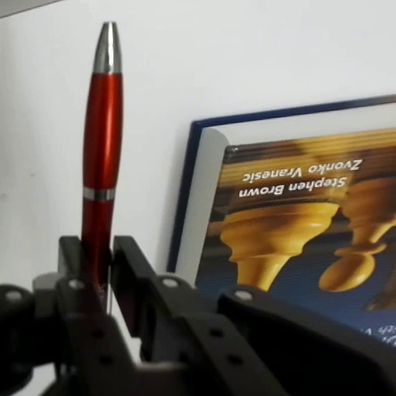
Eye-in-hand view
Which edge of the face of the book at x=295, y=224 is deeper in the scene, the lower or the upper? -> The lower edge
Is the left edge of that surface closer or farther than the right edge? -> Closer
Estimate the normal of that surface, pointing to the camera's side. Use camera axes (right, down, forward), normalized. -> [0.40, 0.56, -0.73]
